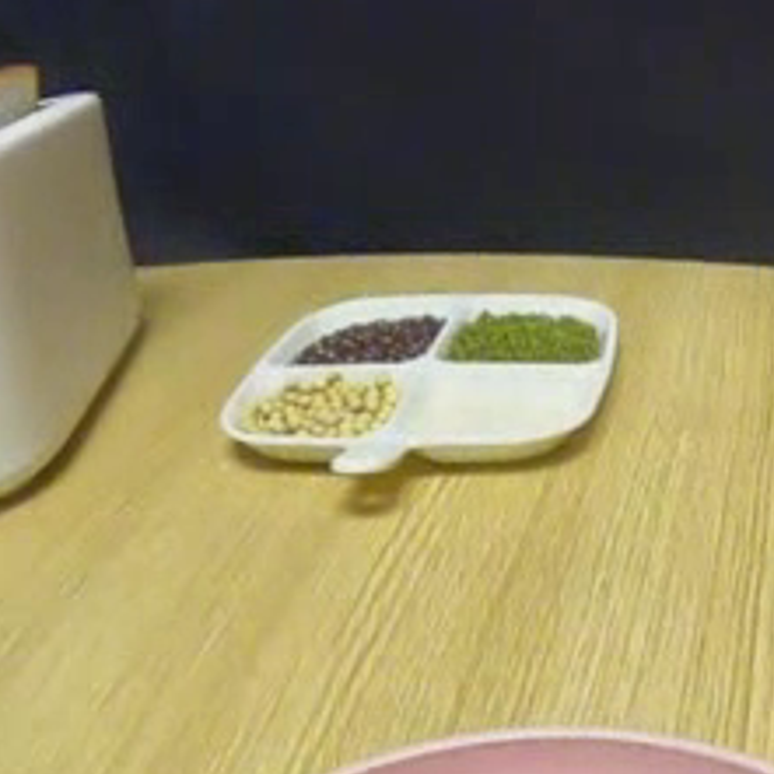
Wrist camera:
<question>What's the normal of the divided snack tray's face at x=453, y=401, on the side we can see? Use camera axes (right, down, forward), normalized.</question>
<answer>[-0.12, -0.89, -0.44]</answer>
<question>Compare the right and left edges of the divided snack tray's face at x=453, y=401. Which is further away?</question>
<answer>Left</answer>
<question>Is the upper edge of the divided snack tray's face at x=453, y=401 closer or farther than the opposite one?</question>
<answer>Farther</answer>
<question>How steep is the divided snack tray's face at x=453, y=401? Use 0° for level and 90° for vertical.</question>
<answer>1°</answer>
